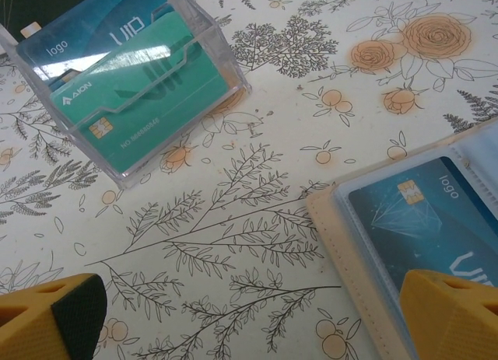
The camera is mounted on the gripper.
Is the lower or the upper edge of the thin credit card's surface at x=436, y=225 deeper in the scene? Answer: Upper
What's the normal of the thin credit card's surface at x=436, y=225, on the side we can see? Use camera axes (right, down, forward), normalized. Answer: [-0.16, -0.40, -0.90]
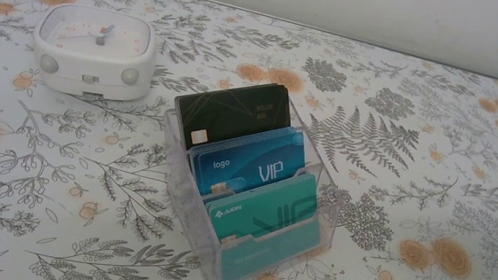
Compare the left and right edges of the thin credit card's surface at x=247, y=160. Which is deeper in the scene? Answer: Right
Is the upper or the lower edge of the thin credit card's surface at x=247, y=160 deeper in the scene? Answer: Lower
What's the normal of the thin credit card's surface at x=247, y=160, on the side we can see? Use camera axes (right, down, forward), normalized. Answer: [0.49, 0.08, -0.87]
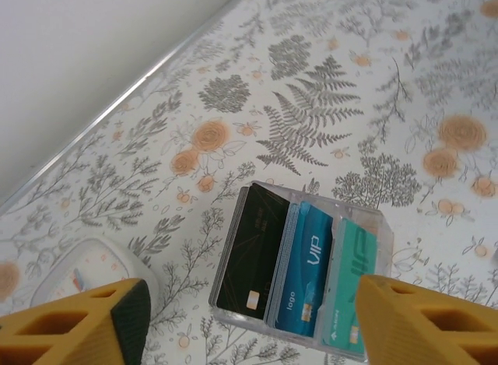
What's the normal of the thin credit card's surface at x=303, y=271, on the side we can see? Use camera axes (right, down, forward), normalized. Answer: [0.59, -0.17, -0.79]
